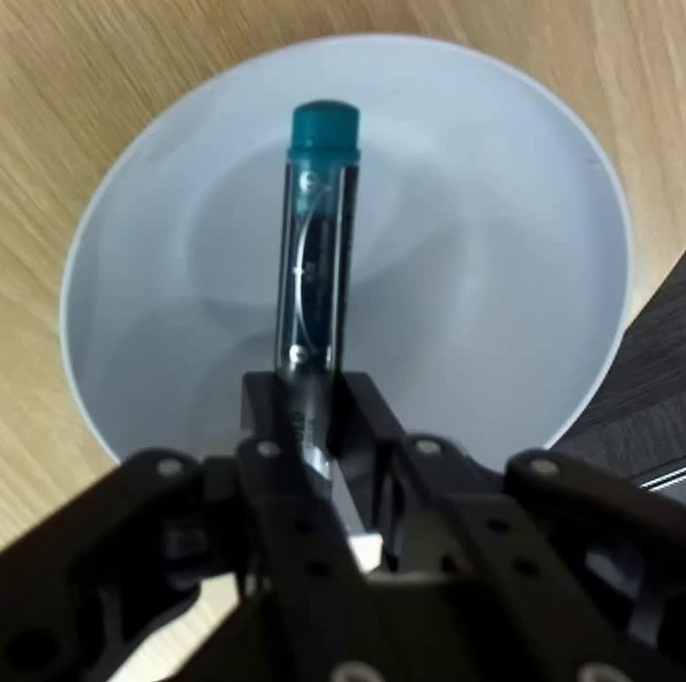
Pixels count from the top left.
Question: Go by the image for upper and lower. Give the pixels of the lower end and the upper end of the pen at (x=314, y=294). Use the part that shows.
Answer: (x=305, y=478) and (x=324, y=101)

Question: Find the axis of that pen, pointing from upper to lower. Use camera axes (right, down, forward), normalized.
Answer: [-0.06, 0.98, 0.21]

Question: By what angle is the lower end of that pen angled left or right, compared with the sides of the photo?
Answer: 3° left

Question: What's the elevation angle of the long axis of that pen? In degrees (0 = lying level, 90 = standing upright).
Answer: 17°

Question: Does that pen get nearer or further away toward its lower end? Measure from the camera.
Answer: Further away

